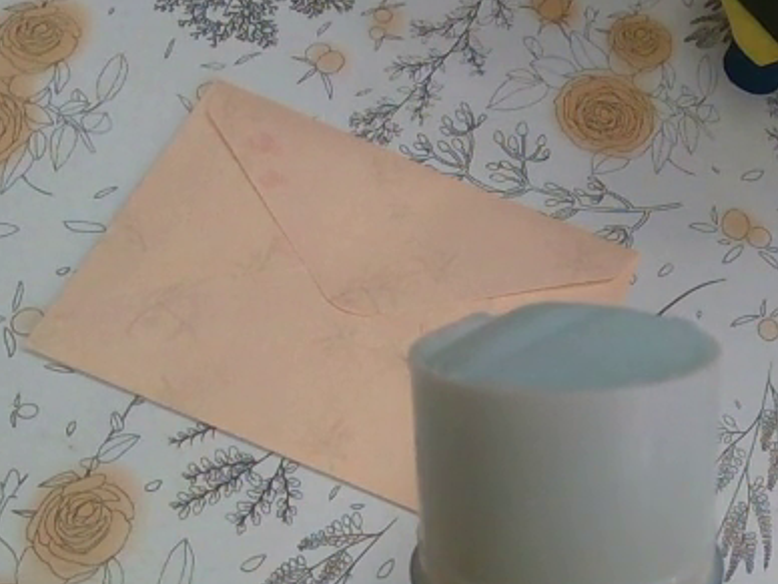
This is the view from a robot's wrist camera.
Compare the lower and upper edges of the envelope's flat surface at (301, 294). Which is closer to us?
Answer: Lower.
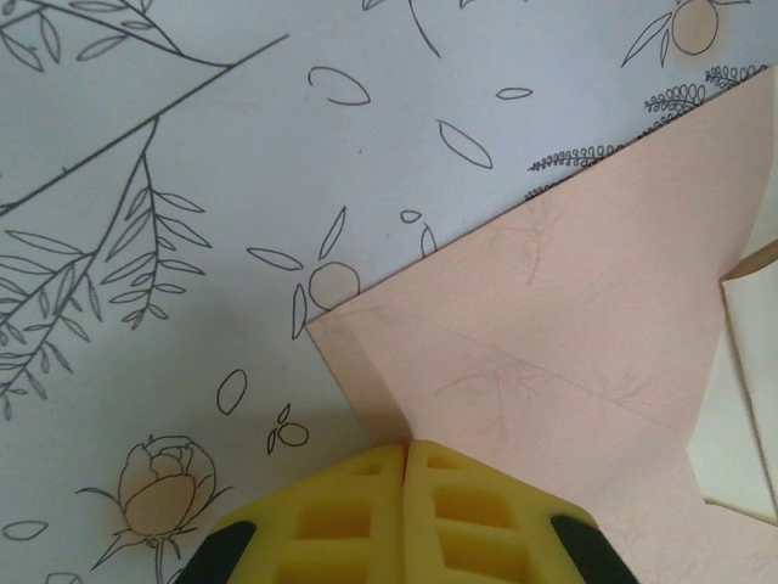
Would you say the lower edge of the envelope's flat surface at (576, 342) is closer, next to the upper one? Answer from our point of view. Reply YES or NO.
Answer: NO
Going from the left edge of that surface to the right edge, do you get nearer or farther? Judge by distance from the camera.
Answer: Farther.
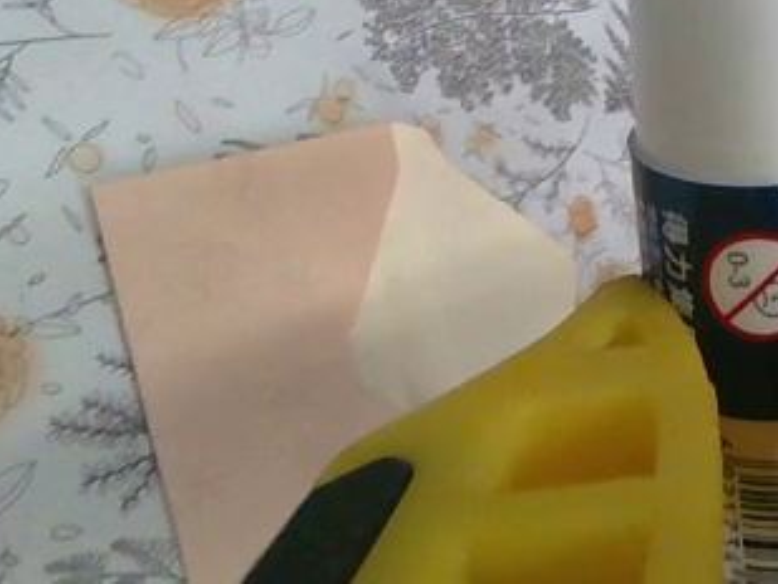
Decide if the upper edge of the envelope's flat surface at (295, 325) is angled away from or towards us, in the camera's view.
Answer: Away.
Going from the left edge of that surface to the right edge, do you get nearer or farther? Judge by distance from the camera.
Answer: Farther.
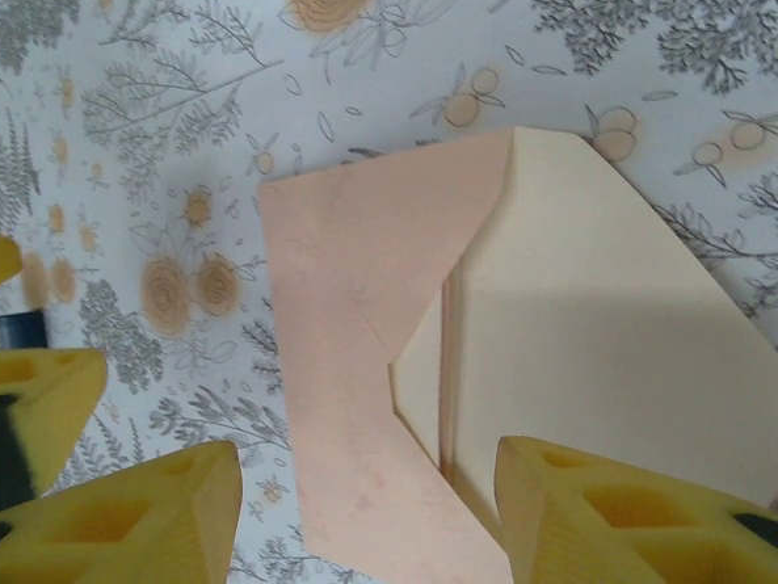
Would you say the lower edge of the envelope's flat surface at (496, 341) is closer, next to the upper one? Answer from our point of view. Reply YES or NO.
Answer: NO
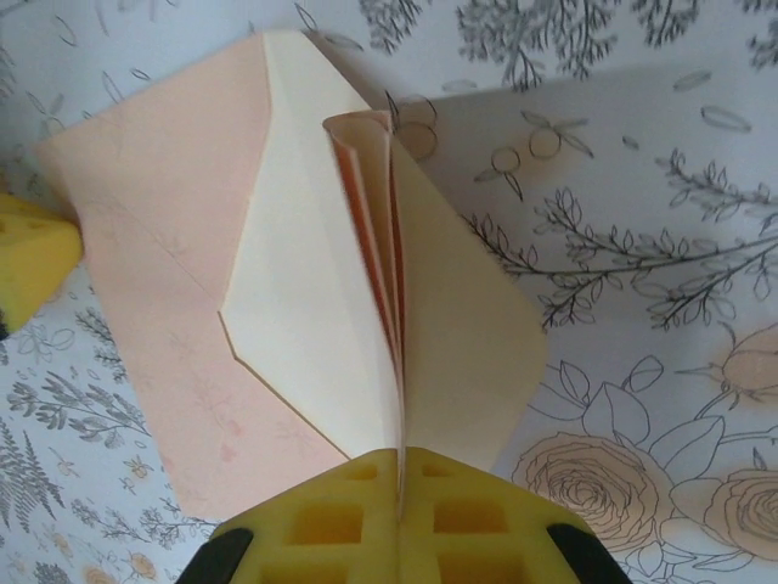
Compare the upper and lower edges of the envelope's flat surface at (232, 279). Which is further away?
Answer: Lower.
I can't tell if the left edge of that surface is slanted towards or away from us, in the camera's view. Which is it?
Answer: Away.
